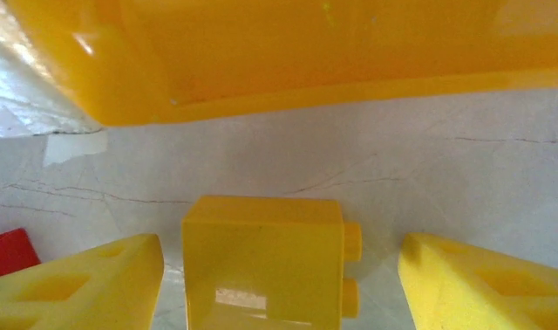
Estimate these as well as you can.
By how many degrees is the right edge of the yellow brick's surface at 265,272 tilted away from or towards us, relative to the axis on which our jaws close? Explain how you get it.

Normal (right, down, forward): [-0.09, 0.26, -0.96]
Line between the fingertips: [1.00, -0.01, 0.00]
Result: towards by 5°

